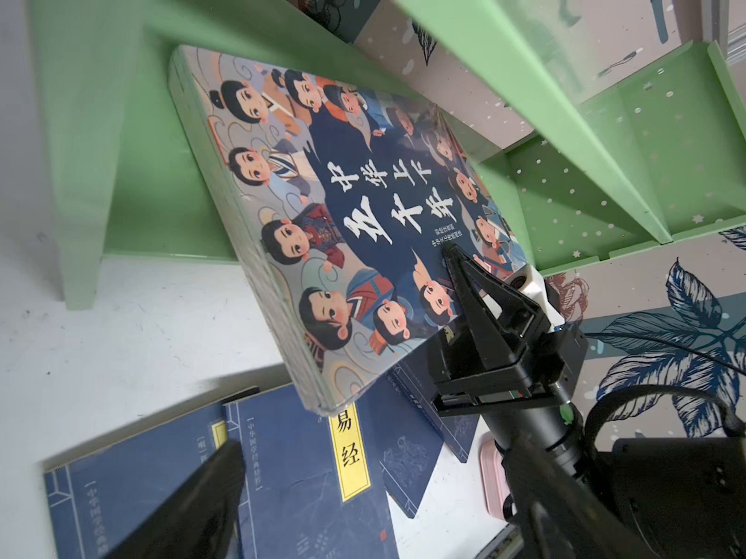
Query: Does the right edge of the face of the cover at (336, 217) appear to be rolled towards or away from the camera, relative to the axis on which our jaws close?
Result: Away from the camera.
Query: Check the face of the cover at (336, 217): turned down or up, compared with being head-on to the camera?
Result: Up.
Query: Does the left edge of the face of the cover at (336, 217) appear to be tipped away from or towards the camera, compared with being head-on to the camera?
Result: Towards the camera.
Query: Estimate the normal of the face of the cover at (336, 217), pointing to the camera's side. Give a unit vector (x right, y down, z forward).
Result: x=0.57, y=-0.38, z=-0.73
